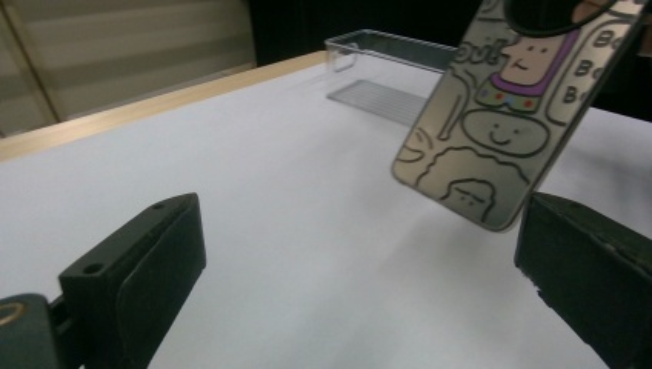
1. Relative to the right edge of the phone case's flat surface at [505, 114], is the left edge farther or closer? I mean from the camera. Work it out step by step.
Normal (right, down, forward): [-0.63, -0.24, -0.74]
Result: Farther
